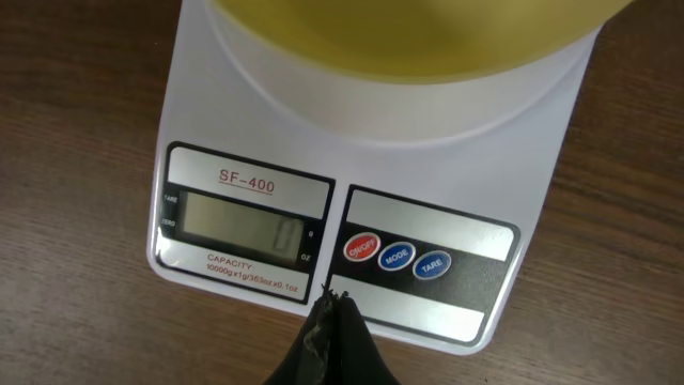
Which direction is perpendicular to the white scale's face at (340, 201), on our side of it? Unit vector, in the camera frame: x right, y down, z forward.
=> x=-0.09, y=0.20, z=-0.98
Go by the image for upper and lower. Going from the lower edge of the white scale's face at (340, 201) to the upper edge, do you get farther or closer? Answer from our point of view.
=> closer
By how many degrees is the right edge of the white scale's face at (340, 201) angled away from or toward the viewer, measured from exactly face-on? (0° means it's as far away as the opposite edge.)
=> toward the viewer by 5°
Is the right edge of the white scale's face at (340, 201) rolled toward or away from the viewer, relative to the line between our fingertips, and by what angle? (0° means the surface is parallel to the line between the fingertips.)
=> toward the viewer by 5°
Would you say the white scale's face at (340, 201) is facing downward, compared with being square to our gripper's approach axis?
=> no
